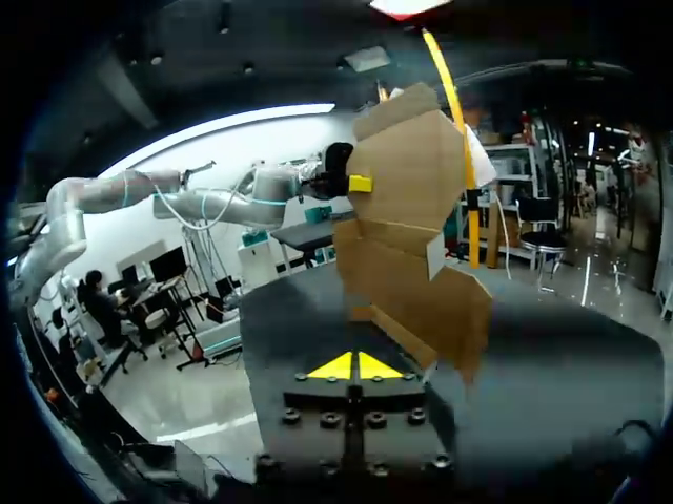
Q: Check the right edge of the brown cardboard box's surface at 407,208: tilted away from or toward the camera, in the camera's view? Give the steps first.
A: Normal (right, down, forward): x=-0.91, y=0.15, z=-0.38
Result: Toward.
